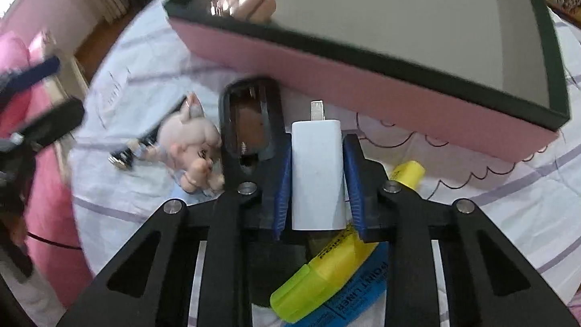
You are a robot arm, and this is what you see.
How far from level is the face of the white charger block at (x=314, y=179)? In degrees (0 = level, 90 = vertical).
7°.

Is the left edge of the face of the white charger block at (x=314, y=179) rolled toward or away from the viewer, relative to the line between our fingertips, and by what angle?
6° away.

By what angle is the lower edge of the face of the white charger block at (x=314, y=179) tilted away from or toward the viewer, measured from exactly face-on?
3° toward.

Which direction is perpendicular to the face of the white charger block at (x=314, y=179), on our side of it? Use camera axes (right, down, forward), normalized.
x=-0.21, y=-0.13, z=-0.97

